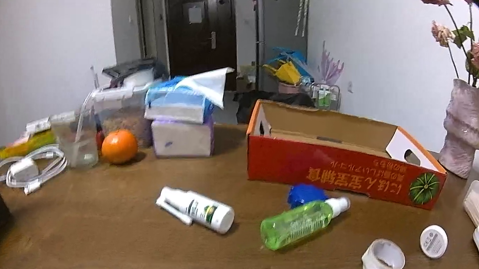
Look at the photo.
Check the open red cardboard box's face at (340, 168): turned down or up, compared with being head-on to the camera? Down
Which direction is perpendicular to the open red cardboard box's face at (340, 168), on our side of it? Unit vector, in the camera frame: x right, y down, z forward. [-0.13, 0.36, -0.92]
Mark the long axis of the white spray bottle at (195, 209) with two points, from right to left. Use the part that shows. (233, 223) and (157, 195)
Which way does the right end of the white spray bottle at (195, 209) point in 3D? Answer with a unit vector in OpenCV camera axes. [0.85, 0.13, -0.51]
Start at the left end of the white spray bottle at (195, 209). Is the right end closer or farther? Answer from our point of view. Closer
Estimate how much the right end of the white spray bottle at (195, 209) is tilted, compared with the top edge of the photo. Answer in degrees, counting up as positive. -21
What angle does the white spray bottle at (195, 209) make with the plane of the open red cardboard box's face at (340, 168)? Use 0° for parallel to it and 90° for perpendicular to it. 24°
